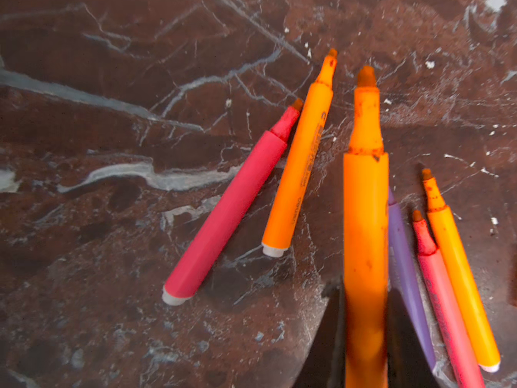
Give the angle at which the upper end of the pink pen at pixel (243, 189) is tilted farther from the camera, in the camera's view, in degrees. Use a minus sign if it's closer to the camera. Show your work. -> Ends: upper (300, 99); lower (169, 304)
Axis, lower to upper (right, down, forward): x=0.52, y=-0.85, z=-0.13
Result: -9
